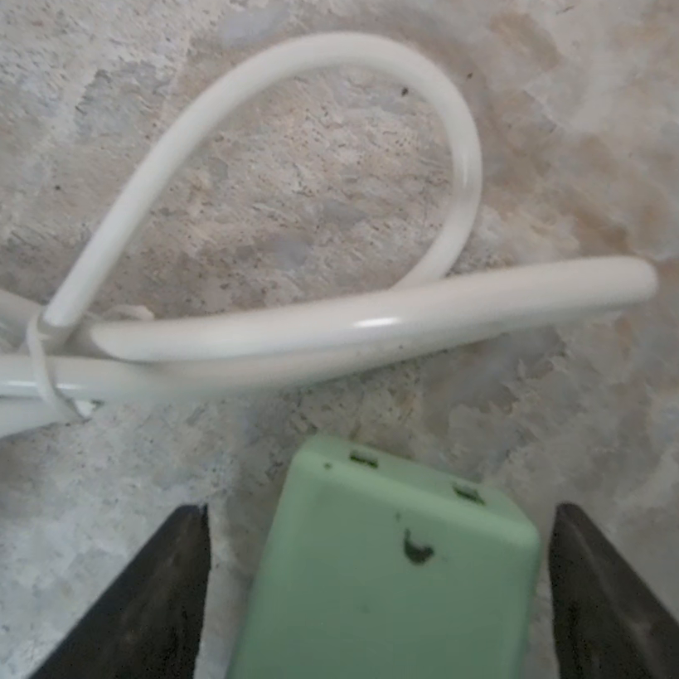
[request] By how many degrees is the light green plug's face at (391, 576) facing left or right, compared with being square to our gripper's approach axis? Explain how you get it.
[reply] Normal (right, down, forward): (-0.06, -0.01, -1.00)
Fingers: (0.03, -0.62, 0.79)
Result: Left by 2 degrees.
